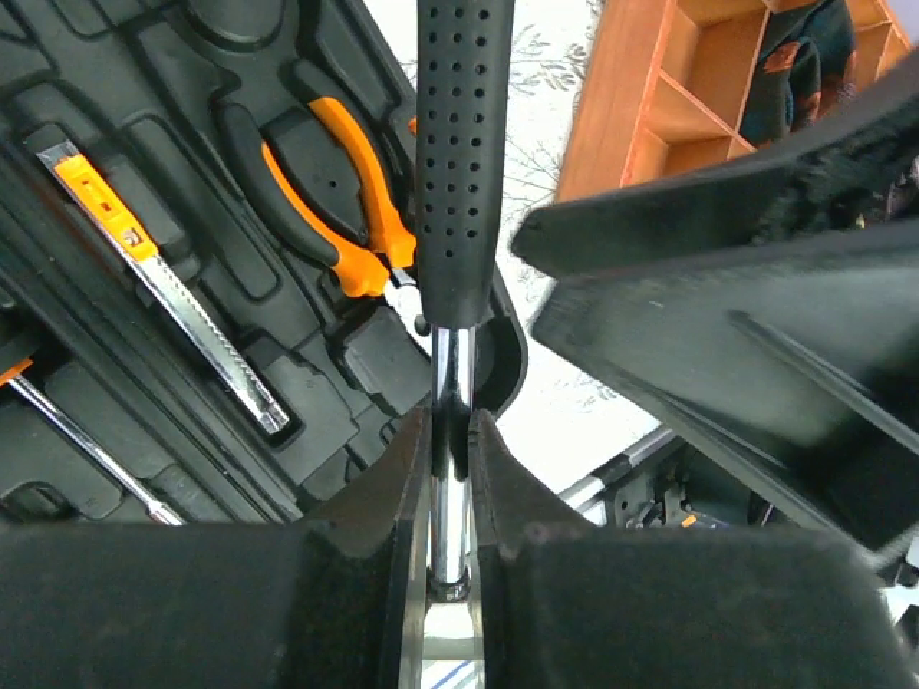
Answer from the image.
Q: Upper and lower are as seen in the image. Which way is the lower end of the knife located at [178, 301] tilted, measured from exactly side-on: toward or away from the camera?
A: Away from the camera.
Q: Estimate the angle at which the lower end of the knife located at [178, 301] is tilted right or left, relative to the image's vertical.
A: 39 degrees right.
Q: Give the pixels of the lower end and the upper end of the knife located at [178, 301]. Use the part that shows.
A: [281, 430] and [53, 144]
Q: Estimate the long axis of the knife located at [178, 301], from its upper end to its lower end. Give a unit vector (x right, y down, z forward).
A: (0.43, 0.78, 0.45)
